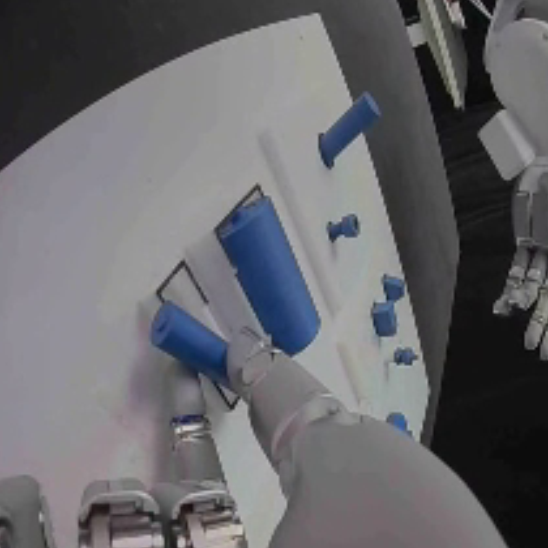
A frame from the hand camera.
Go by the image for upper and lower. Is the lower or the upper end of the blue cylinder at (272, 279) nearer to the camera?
Upper
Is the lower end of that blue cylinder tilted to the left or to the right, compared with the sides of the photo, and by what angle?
26 degrees right
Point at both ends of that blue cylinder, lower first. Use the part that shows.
(304, 347) and (238, 210)
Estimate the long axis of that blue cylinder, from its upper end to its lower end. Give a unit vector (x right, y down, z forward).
[0.49, 0.83, 0.27]
